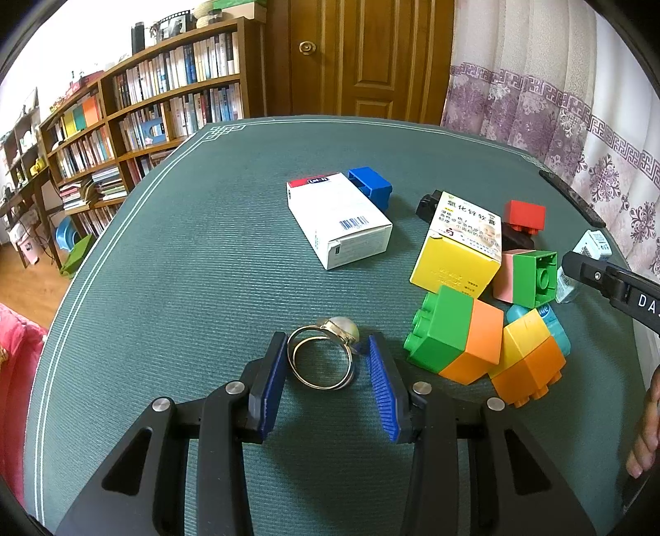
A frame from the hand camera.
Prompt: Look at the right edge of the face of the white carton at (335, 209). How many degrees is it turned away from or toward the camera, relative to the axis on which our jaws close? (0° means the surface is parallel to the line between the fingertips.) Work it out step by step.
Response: Normal (right, down, forward): [0.02, -0.65, -0.76]
Line between the fingertips: [1.00, 0.01, 0.03]
Result: 0 deg

